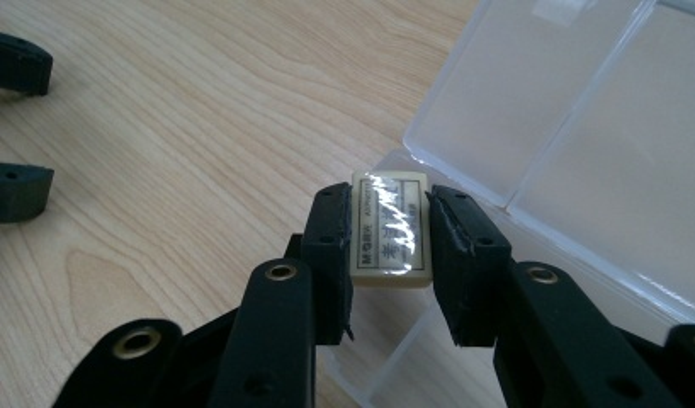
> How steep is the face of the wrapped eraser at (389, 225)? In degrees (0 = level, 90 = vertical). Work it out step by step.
Normal (right, down, forward): [0.02, -0.46, -0.89]
Up: [-0.04, -0.51, -0.86]
Result: 5 deg
